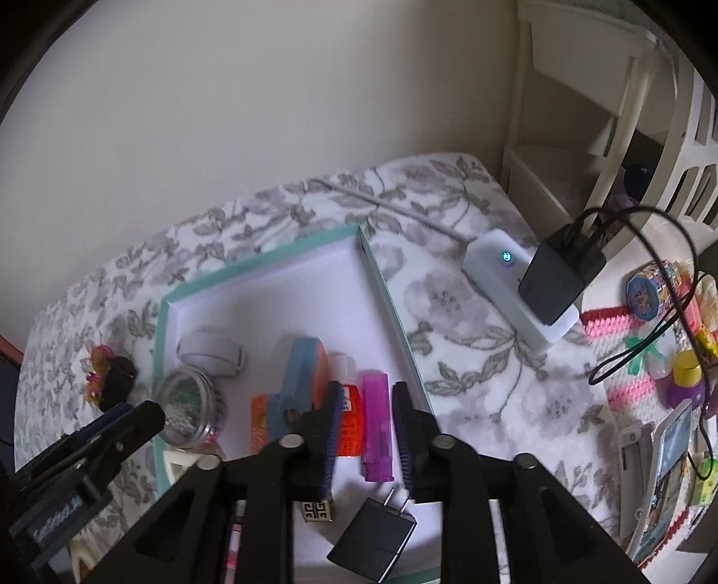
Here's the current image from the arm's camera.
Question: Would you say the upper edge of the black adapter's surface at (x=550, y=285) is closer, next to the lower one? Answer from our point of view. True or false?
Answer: true

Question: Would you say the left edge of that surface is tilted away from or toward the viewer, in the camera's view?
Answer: away from the viewer

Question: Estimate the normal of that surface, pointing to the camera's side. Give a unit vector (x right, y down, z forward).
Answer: [-0.84, 0.53, -0.12]

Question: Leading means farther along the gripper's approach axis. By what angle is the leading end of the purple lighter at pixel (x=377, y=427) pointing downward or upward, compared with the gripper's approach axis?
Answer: upward by 42 deg

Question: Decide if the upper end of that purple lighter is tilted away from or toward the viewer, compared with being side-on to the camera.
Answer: away from the viewer

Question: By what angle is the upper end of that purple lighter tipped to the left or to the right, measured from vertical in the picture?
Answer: to the left by 1 deg

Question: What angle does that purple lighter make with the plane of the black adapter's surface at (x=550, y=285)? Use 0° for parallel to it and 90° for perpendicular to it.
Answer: 29 deg

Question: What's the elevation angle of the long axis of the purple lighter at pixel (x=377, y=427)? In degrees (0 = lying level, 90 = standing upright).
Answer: 5 deg

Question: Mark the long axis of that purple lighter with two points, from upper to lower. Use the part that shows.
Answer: (x=376, y=372) and (x=378, y=482)

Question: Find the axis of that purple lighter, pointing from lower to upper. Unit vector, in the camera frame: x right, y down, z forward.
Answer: [0.00, -0.78, 0.62]

